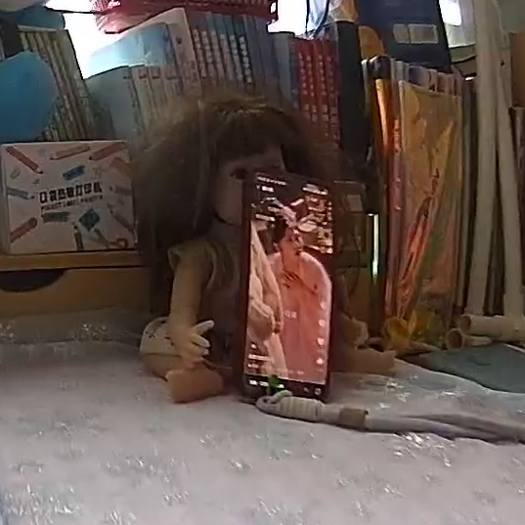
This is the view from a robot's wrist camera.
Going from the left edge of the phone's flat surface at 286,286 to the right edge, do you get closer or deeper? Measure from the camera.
Deeper.

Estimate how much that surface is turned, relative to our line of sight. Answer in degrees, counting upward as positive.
10

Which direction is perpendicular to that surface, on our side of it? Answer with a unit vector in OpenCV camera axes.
x=0.43, y=-0.19, z=-0.88

